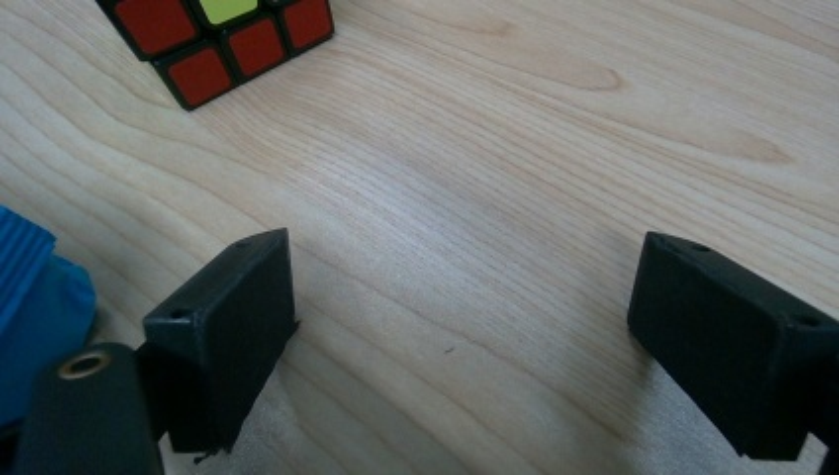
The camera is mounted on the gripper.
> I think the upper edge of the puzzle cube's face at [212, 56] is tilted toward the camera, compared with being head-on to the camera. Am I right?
yes
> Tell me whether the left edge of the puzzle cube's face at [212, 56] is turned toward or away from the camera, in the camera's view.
toward
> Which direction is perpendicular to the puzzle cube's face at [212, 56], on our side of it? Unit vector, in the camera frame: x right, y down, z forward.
(0.62, 0.68, -0.40)
